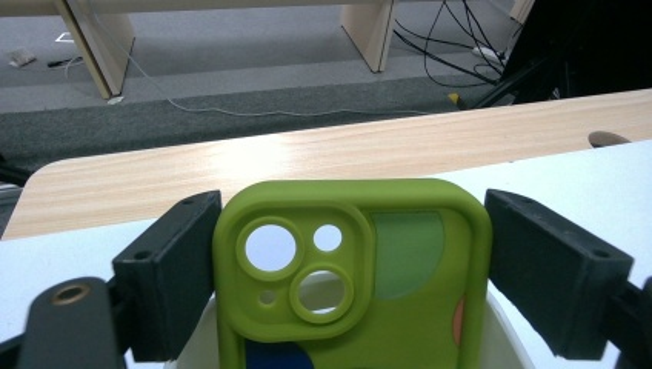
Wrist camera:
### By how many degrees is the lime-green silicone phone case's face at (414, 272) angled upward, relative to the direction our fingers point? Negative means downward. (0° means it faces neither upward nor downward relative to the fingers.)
8

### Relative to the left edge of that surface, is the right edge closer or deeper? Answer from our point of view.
Deeper

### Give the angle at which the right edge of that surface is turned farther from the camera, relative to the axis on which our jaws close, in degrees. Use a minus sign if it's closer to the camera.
6

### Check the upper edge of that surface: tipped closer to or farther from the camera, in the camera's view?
Closer

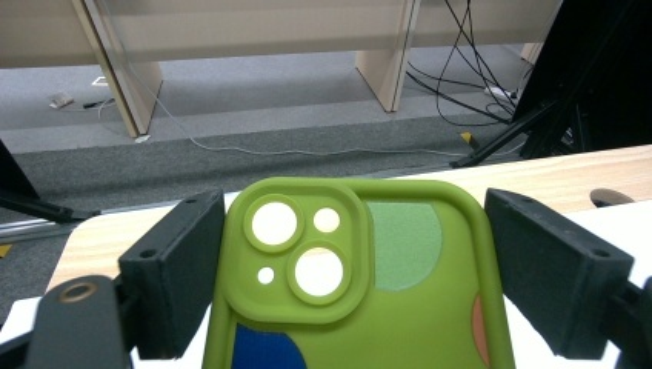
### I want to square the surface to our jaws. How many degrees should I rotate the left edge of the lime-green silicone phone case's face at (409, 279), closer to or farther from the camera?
Turn it 1° farther from the camera

